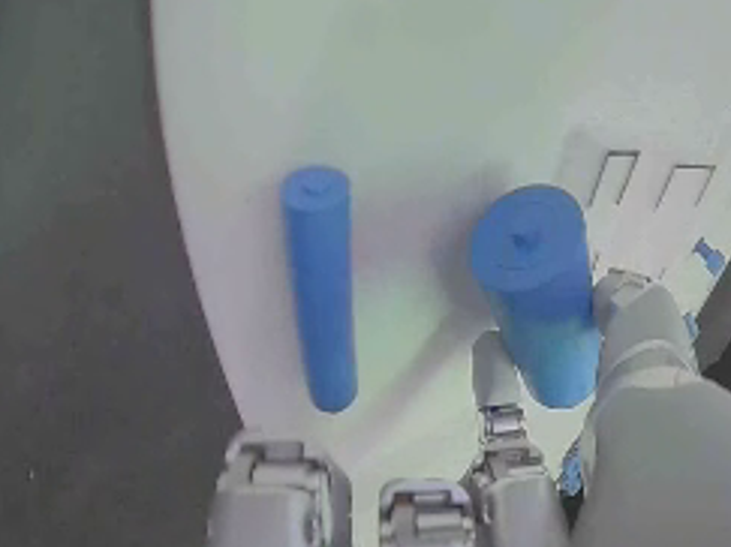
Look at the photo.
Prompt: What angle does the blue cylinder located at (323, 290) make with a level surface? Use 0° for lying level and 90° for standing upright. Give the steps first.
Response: Ends: upper (314, 166); lower (340, 410)
Axis, lower to upper (right, down, forward): x=-0.05, y=-0.83, z=-0.56
Up: x=0.41, y=0.55, z=-0.73
Result: 4 degrees

